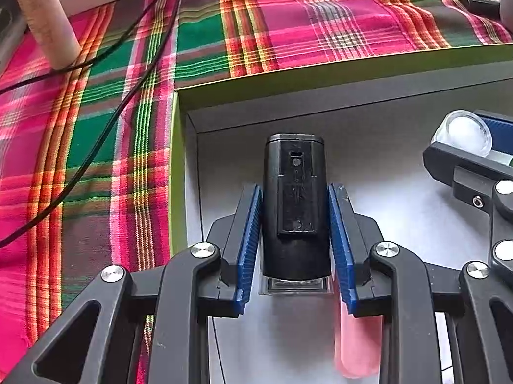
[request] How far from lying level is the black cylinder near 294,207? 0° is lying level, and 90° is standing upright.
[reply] 1 degree
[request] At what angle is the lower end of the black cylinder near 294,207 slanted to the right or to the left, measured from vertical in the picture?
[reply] 1 degree right
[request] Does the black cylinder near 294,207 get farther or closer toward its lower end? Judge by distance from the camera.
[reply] Closer
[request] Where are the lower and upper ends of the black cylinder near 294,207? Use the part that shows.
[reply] 296,280 and 293,133
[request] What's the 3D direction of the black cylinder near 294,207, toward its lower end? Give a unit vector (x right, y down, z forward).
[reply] x=-0.04, y=0.93, z=-0.37
